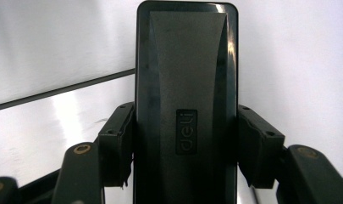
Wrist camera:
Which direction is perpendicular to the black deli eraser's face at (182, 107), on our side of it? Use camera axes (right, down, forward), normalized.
x=0.04, y=-0.01, z=-1.00

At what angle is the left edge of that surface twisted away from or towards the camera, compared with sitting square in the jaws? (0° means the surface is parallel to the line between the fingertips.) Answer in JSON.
{"direction": "none", "degrees": 0}

